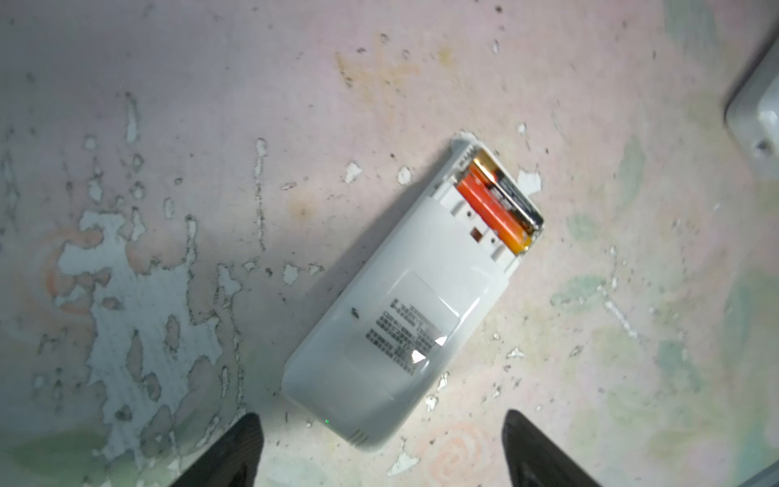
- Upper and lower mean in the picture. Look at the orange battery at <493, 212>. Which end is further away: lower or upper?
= Lower
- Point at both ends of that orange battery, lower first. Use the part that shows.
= <525, 249> and <462, 177>
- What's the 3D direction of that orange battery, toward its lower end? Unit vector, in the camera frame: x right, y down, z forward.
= [0.73, 0.66, 0.19]
